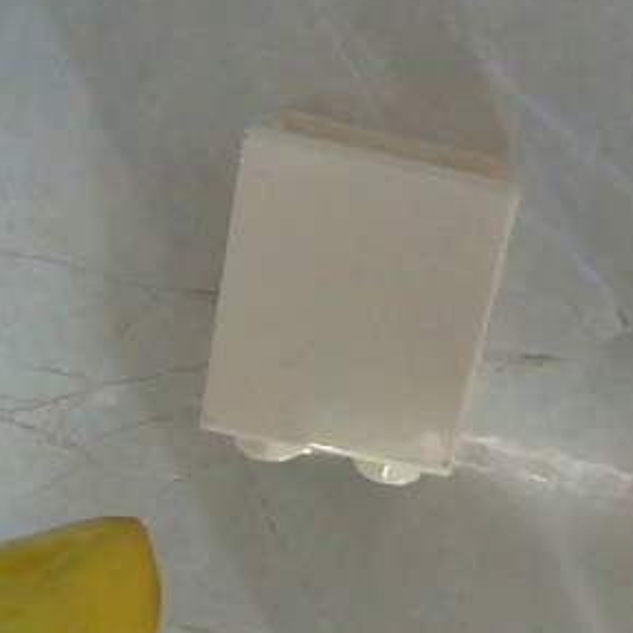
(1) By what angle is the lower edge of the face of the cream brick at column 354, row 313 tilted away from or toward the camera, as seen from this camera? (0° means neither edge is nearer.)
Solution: away by 19 deg
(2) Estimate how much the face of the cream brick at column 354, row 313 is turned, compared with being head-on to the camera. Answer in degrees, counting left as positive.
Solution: 8
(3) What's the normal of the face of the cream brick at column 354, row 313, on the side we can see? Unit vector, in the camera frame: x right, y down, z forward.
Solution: [-0.17, 0.33, -0.93]
